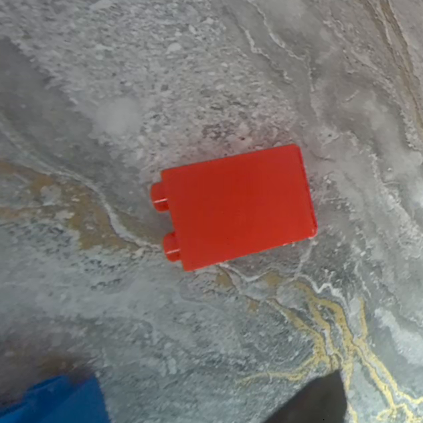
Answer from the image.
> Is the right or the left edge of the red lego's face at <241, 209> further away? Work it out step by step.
Normal (right, down, forward): x=-0.23, y=0.09, z=-0.97
Result: the left edge
